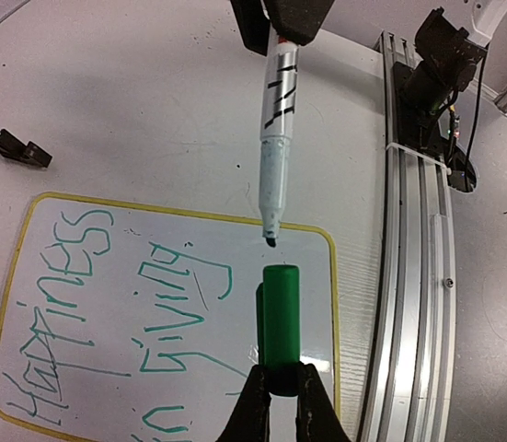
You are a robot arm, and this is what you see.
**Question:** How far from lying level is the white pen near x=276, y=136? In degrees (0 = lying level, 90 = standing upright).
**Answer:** 28 deg

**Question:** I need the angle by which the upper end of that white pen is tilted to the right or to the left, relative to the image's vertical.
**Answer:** 4 deg to the right

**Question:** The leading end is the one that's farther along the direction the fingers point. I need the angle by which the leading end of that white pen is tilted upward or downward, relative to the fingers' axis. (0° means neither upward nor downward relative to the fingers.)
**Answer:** 65 deg upward

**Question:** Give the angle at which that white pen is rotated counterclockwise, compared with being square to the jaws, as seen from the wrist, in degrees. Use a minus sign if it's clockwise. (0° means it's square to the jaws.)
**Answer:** -4

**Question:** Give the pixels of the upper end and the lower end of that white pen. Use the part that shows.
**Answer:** x=284, y=27 and x=269, y=246

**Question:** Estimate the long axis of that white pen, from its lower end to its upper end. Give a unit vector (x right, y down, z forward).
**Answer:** (0.06, -1.00, -0.04)

